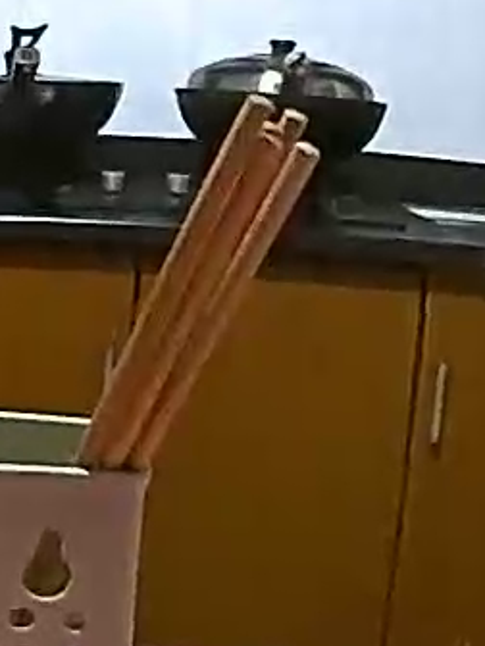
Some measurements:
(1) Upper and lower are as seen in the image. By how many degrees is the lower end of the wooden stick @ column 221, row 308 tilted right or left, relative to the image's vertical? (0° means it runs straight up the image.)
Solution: Left by 28 degrees
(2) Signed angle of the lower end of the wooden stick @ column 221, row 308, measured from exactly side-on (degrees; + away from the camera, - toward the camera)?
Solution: 26
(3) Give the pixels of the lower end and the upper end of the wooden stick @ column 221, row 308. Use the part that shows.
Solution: column 132, row 473 and column 310, row 143
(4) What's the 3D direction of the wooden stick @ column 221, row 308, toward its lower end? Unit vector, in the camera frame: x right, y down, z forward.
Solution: [-0.44, 0.79, 0.43]
